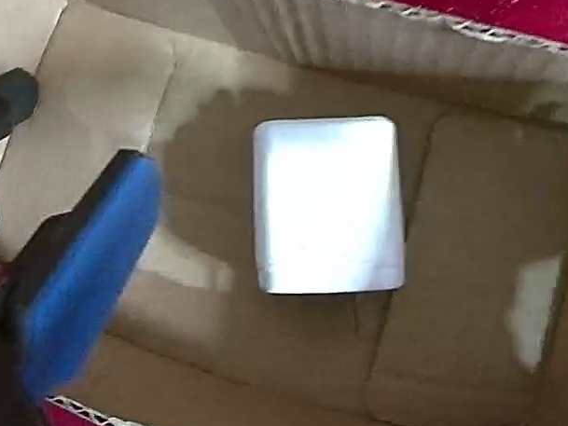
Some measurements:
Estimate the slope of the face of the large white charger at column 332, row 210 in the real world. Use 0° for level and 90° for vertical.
2°.

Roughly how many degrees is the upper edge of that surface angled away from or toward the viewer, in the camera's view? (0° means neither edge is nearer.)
Toward the viewer by 1°.

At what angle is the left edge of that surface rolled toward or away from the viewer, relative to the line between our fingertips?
Toward the viewer by 1°.

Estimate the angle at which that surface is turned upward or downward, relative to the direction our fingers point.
Upward by 36°.

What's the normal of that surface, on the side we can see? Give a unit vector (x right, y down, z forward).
[-0.16, 0.02, -0.99]

